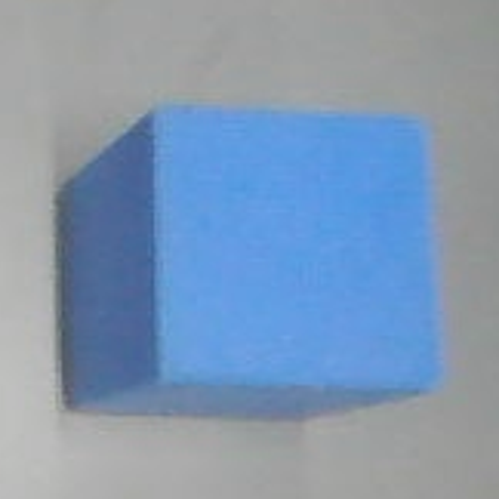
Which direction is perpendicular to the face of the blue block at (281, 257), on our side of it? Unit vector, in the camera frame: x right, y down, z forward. (0.43, -0.24, -0.87)
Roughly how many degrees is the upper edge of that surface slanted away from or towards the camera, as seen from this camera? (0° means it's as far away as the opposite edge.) 15 degrees away.
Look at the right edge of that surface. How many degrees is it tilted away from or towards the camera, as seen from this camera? 28 degrees away.
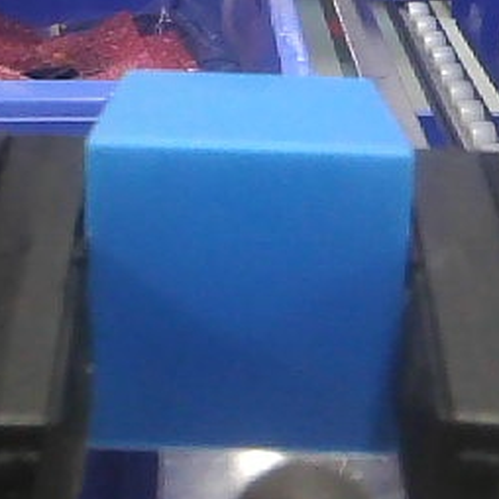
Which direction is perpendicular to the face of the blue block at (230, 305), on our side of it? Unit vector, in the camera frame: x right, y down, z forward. (0.00, 0.63, -0.78)
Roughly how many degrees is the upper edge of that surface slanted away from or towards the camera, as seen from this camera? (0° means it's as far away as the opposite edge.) 42 degrees towards.
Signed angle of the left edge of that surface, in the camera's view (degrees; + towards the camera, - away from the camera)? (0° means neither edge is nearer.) -1
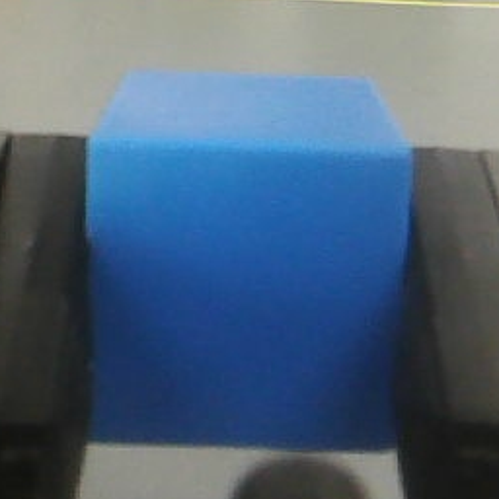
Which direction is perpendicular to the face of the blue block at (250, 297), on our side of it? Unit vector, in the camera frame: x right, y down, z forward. (-0.01, 0.43, -0.90)
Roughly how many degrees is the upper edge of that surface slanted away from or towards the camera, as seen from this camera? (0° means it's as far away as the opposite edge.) 28 degrees towards.
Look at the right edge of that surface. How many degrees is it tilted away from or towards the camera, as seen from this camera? 1 degree towards.
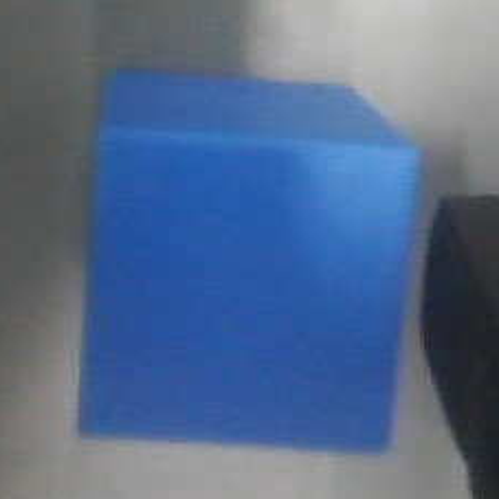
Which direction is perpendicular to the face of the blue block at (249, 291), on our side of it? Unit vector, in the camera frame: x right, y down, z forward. (0.09, 0.28, -0.96)
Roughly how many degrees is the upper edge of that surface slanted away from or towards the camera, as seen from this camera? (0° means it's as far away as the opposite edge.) 18 degrees towards.
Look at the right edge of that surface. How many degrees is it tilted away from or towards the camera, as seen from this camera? 5 degrees away.
